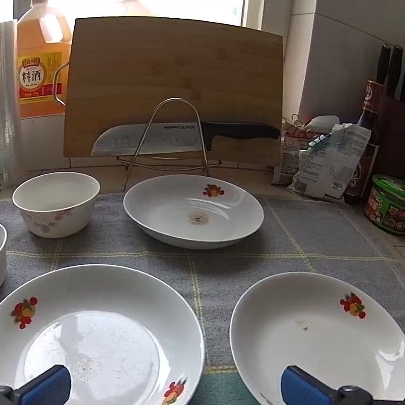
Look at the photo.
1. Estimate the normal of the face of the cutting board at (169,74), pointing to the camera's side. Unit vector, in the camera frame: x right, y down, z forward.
(0.19, 0.09, -0.98)
